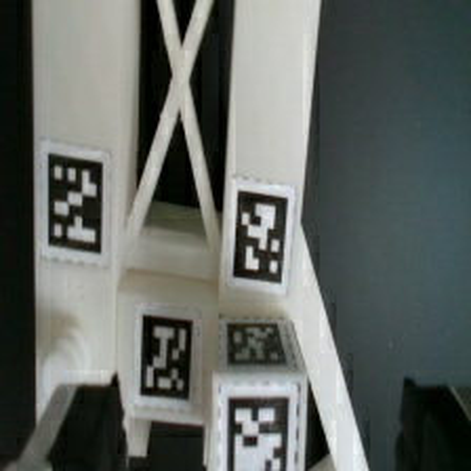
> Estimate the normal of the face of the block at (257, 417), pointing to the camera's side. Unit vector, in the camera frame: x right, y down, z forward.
x=0.04, y=0.24, z=-0.97
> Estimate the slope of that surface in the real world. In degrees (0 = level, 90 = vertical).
1°.
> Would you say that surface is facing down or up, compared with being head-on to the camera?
Down.
